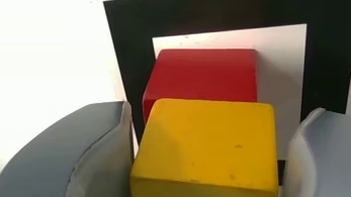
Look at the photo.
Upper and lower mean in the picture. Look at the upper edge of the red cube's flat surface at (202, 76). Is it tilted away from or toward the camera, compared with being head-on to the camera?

away

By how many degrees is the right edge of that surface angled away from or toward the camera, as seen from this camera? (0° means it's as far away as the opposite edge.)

2 degrees toward

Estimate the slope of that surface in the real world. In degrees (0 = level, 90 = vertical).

90 degrees

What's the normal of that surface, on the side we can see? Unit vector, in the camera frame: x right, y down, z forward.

[-0.05, -0.84, -0.54]

